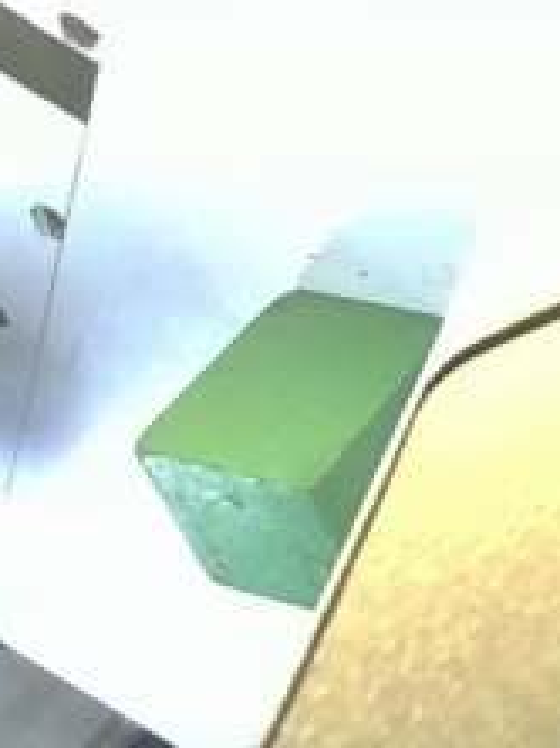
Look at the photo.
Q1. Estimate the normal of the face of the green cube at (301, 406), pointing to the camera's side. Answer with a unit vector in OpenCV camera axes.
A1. [-0.36, -0.68, -0.64]

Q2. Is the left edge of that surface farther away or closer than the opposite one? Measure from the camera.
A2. Farther away.

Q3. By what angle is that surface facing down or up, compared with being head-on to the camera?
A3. Up by 45°.

